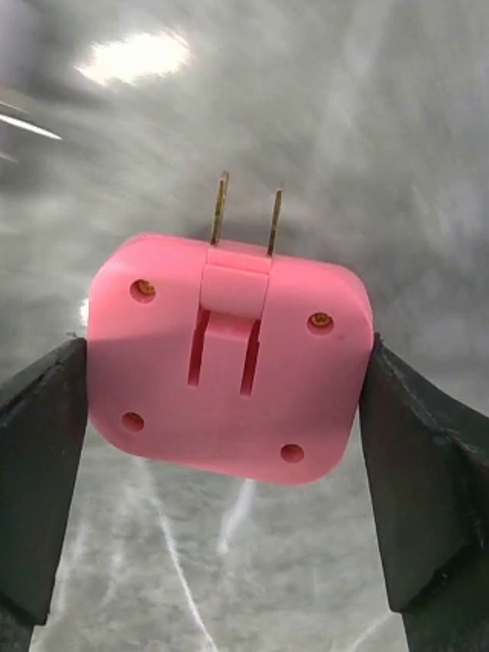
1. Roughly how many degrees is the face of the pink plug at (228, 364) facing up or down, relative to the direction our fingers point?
up by 29 degrees
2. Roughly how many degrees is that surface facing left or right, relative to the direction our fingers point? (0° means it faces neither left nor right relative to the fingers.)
left by 7 degrees
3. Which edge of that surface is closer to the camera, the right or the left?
right
